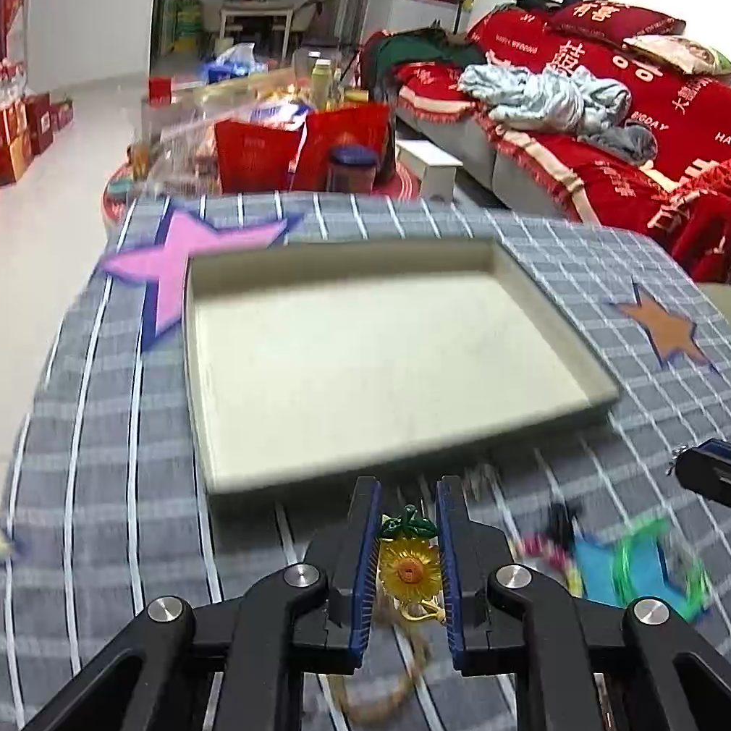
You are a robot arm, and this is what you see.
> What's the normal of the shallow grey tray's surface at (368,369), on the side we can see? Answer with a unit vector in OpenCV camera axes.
(0.13, -0.68, -0.72)
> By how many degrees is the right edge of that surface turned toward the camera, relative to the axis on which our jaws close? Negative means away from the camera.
-11
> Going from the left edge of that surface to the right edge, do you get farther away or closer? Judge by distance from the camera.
farther away
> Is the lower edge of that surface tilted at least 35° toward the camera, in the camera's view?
yes
